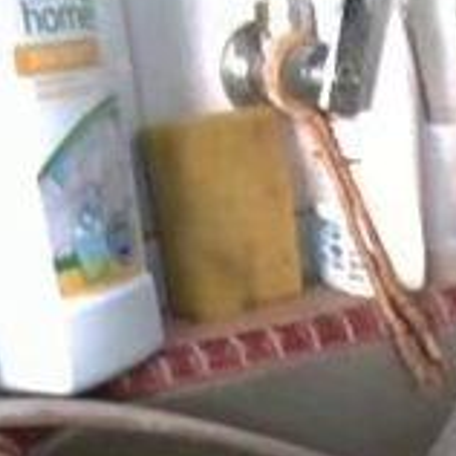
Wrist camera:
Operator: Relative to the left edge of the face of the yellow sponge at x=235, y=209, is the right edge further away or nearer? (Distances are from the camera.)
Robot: Further away.
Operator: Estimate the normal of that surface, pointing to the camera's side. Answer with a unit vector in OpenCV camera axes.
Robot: (0.48, 0.05, -0.87)
